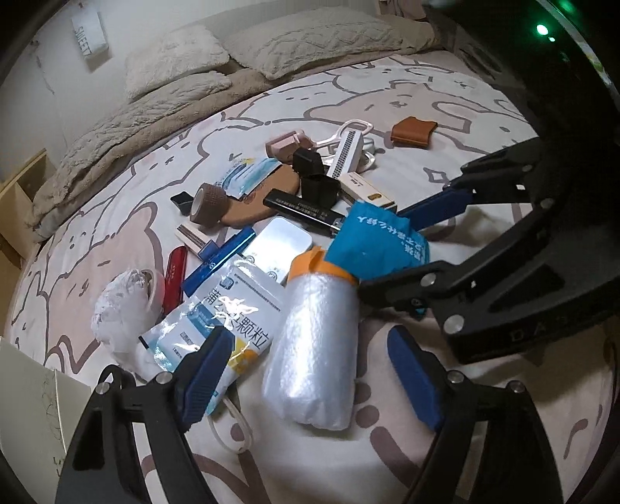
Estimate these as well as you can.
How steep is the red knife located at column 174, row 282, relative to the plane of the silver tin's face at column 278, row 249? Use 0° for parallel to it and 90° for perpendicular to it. 17 degrees
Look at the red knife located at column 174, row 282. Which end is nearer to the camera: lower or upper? lower
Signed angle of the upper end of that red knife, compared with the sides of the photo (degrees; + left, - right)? -9
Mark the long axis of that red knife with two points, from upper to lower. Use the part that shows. column 181, row 245 and column 169, row 319
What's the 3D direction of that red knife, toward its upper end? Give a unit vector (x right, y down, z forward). x=-0.21, y=-0.73, z=0.66
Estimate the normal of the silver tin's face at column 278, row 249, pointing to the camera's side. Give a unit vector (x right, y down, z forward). x=-0.06, y=-0.41, z=-0.91
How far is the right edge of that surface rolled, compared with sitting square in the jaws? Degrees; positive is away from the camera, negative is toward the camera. -5
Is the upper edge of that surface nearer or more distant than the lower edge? more distant
